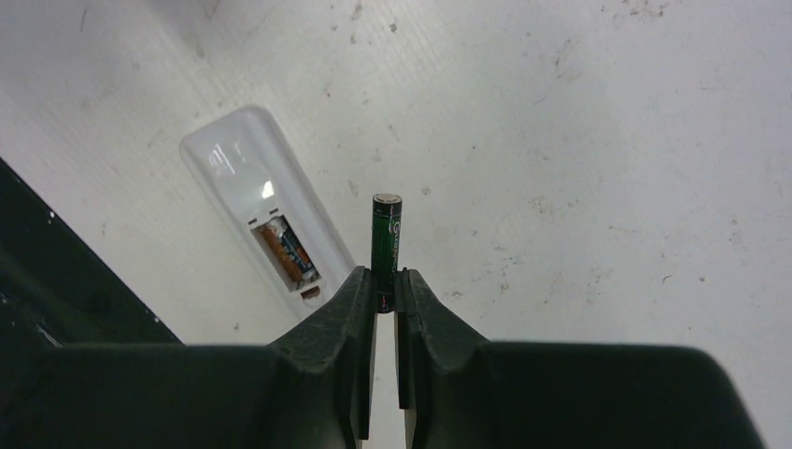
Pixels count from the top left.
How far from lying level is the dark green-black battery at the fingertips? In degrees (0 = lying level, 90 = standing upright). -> 4°
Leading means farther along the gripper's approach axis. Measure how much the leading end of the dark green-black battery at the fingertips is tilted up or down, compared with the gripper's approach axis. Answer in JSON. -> {"direction": "up", "degrees": 57}
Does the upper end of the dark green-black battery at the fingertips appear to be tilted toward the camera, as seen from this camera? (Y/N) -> Y
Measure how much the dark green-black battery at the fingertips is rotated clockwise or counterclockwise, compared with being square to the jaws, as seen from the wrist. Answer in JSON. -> {"direction": "clockwise", "degrees": 2}
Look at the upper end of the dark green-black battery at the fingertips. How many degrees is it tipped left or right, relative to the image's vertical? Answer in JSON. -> {"direction": "right", "degrees": 1}
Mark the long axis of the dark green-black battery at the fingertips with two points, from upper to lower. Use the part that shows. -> (386, 194) and (384, 312)
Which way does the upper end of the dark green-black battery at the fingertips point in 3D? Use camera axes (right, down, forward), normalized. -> x=0.03, y=-0.96, z=-0.29
